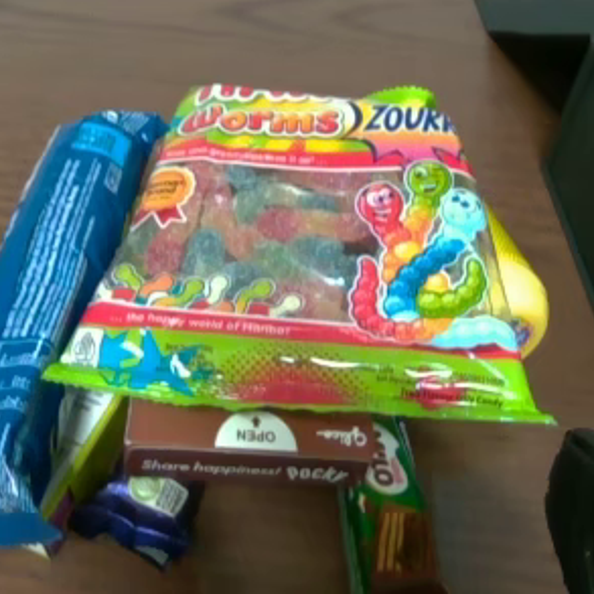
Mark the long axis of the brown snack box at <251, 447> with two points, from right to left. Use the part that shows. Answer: <378, 452> and <125, 442>
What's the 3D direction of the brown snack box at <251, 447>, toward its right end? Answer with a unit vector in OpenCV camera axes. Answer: x=0.99, y=0.05, z=0.12
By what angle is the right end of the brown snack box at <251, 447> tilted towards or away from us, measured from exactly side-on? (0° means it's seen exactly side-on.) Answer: away from us by 4 degrees
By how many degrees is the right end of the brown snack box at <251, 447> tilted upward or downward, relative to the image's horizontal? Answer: downward by 2 degrees
